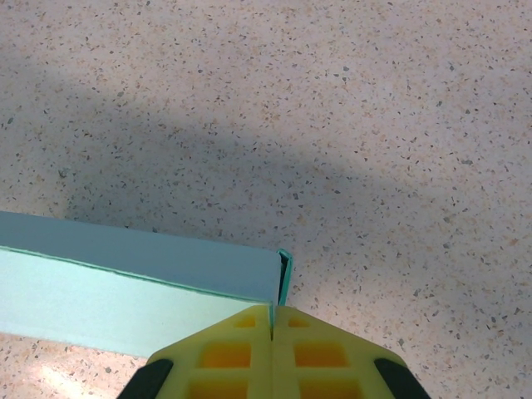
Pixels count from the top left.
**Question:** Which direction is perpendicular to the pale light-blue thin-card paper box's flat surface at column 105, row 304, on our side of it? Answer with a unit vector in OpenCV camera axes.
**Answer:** (-0.16, 0.34, -0.92)

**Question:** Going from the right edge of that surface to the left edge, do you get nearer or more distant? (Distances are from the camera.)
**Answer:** More distant

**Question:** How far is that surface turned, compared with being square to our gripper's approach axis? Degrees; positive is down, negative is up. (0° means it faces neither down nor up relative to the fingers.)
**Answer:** -5

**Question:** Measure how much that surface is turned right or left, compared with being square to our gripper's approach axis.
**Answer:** 9° left

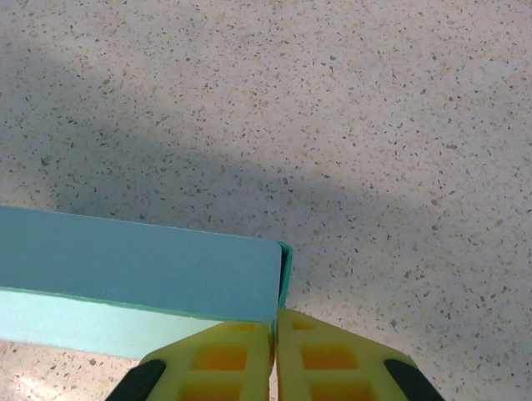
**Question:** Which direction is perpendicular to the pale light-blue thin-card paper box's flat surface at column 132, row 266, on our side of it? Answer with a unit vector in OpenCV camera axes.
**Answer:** (0.06, -0.66, -0.75)

